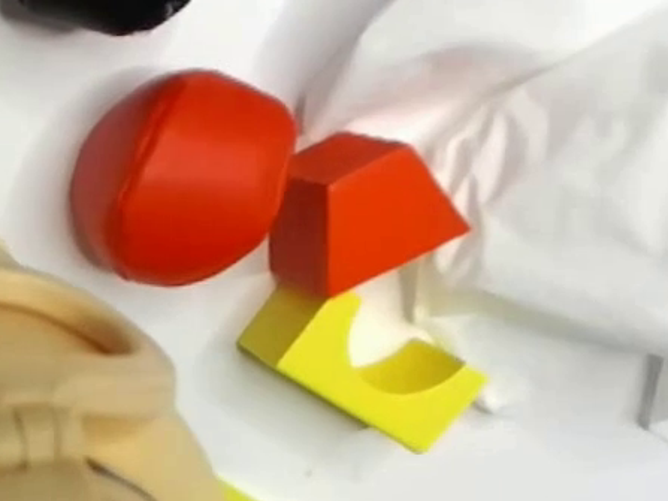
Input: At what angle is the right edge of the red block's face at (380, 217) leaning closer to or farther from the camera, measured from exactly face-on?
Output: 27° farther from the camera.
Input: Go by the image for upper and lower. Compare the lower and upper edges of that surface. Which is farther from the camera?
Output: The lower edge.
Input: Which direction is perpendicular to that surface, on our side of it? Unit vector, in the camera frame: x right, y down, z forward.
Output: (0.42, 0.20, -0.88)
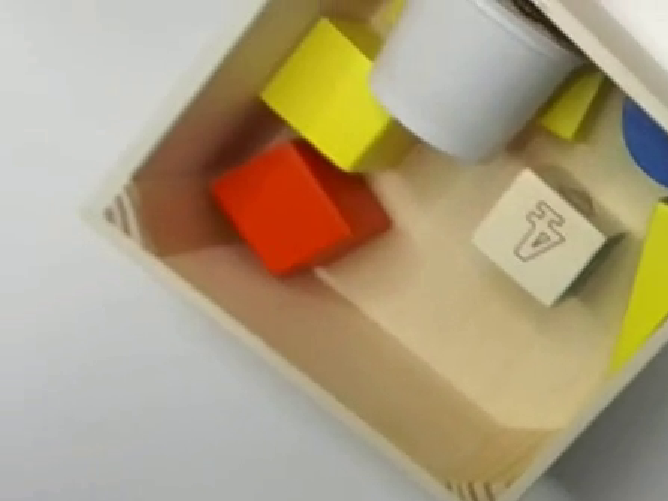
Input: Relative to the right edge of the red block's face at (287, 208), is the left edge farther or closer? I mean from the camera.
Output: Farther.
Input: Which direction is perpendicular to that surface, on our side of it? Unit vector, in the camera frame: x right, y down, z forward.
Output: (-0.39, 0.14, -0.91)
